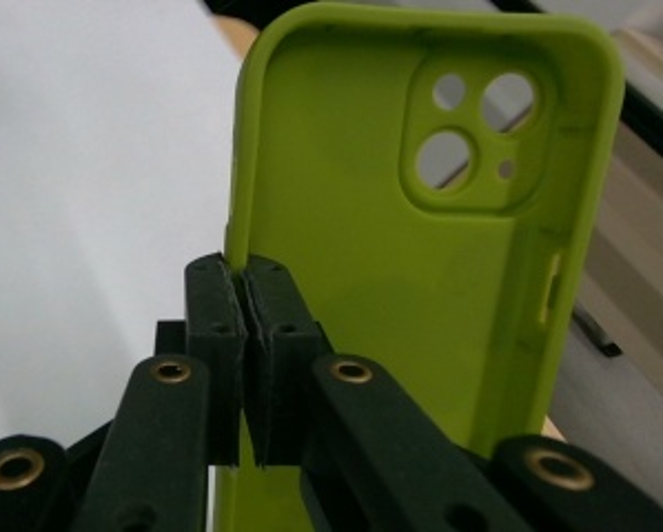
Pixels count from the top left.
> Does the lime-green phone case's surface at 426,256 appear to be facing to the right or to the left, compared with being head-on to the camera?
Right
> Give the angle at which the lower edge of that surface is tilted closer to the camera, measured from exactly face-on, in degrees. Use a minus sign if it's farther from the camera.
-11
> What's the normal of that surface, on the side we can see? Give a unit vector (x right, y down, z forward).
x=0.17, y=0.20, z=-0.96
